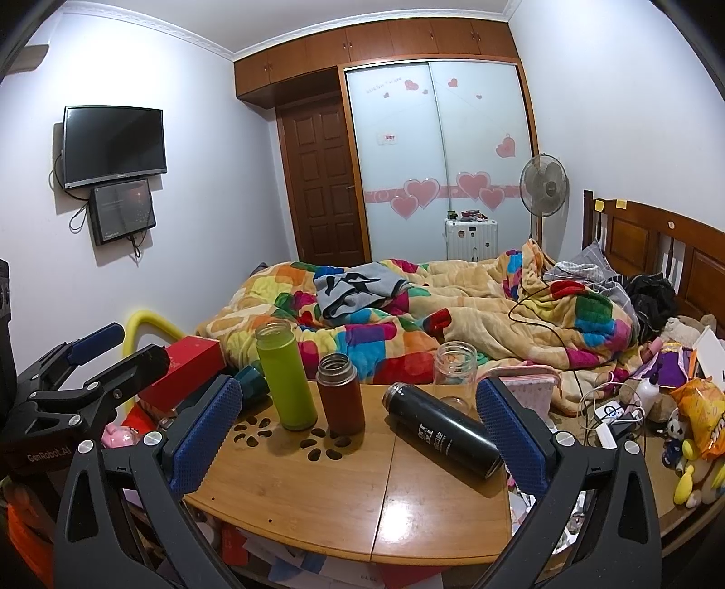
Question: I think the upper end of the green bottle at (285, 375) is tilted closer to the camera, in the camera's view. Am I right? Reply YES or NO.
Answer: YES

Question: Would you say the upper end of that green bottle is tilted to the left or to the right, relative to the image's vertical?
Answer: left

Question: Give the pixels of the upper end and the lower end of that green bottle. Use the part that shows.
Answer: (271, 319) and (301, 430)

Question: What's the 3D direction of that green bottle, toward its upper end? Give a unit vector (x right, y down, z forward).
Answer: x=-0.11, y=-0.95, z=-0.28

